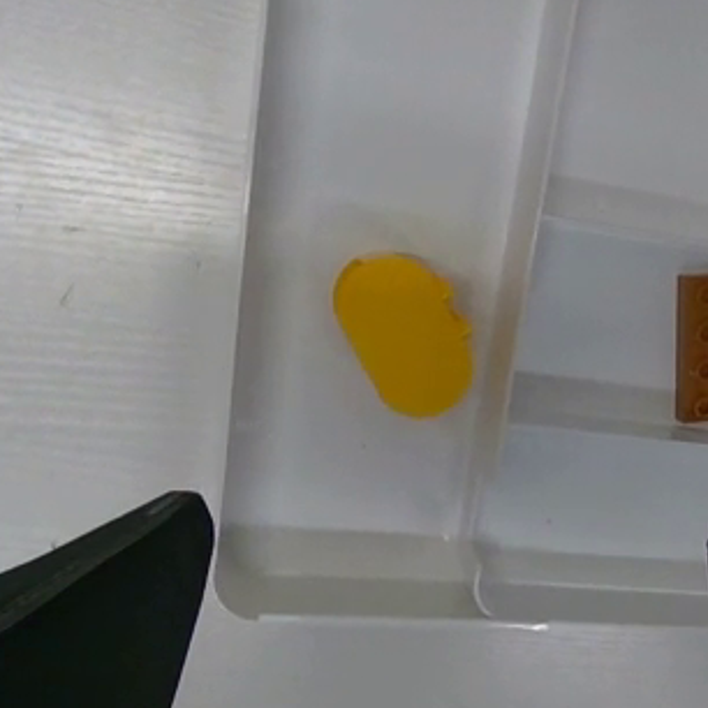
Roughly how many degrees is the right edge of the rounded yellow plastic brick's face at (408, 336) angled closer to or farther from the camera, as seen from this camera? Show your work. Normal (right, down, forward): x=0.07, y=0.17, z=-0.98
Result: 7° farther
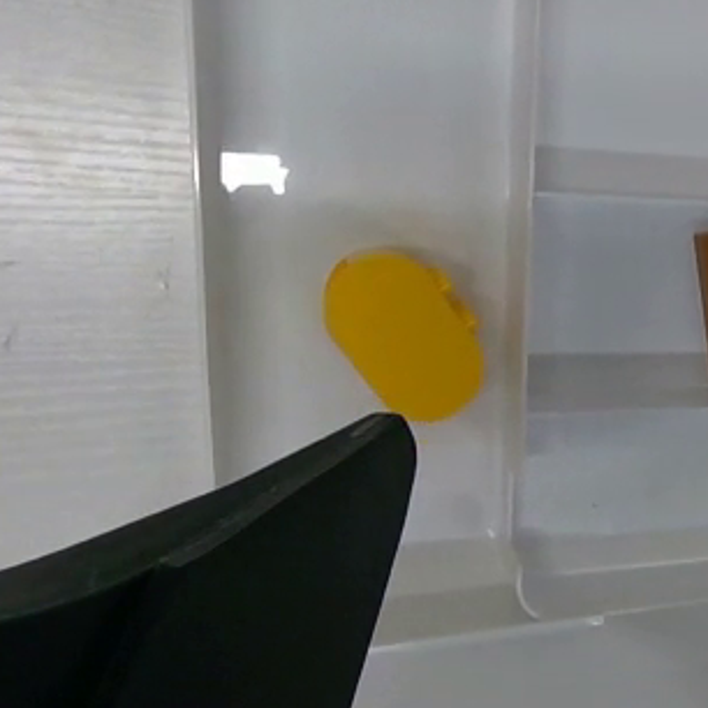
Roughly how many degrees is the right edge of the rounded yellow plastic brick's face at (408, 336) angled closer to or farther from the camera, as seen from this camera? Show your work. Normal (right, down, forward): x=0.01, y=0.20, z=-0.98
Result: 4° farther
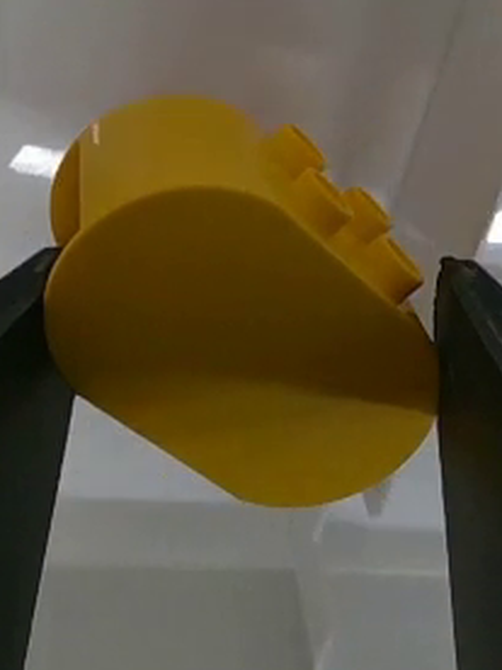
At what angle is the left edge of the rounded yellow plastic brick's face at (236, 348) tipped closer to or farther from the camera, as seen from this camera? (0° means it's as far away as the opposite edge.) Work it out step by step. Normal (right, down, forward): x=0.03, y=0.57, z=-0.82
Result: 1° closer
